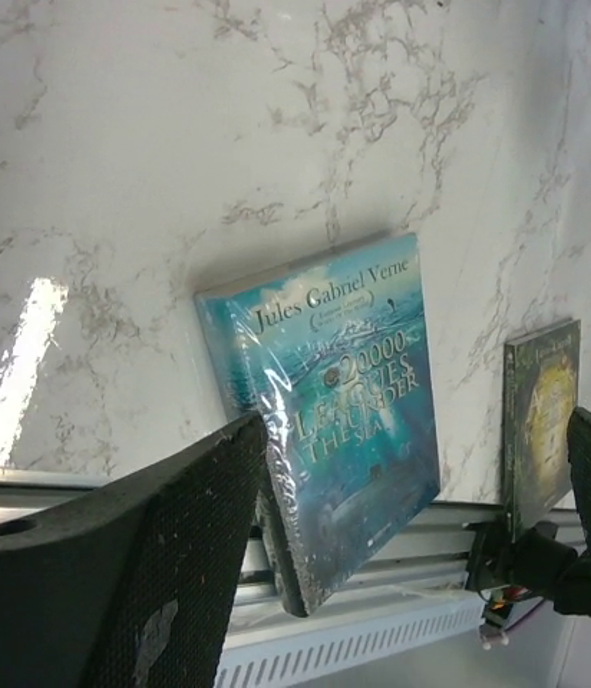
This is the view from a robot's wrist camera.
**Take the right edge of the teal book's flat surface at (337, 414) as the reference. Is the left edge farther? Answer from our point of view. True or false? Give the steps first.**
Normal (right, down, forward): [0.63, 0.16, -0.76]
Result: false

